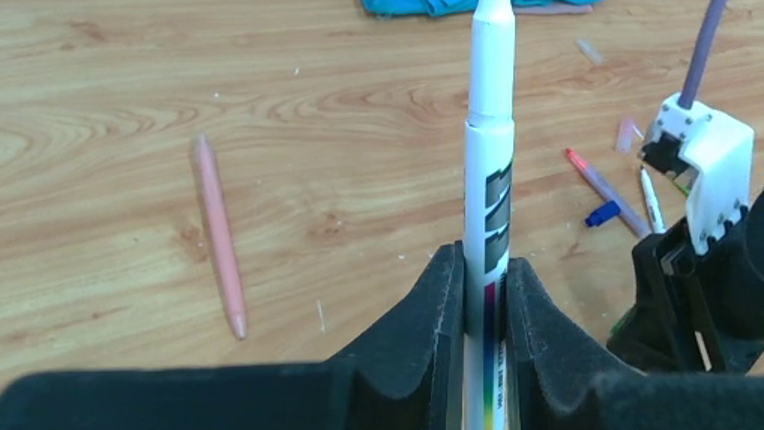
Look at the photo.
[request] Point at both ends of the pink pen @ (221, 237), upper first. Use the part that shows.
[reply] (201, 134) and (241, 339)
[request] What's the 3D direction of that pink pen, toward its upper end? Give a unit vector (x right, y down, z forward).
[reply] (-0.27, -0.90, 0.33)
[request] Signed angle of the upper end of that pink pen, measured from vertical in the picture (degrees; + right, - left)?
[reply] -11
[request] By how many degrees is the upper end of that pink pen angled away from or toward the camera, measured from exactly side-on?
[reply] 22° away
